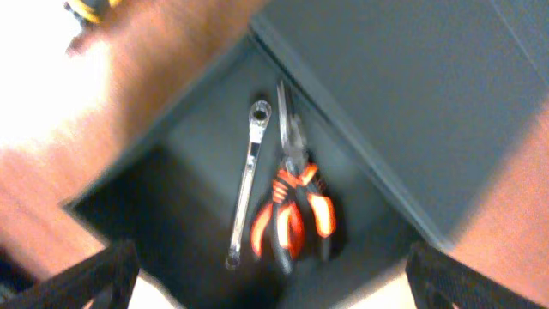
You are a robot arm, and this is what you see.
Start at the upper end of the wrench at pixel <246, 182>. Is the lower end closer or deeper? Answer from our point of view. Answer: deeper
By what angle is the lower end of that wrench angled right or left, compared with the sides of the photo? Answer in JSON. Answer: {"direction": "left", "degrees": 11}
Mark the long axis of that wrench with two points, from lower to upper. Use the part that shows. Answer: <229, 270> and <263, 100>
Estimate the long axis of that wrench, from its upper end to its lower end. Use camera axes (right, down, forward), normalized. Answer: x=-0.21, y=0.94, z=0.26
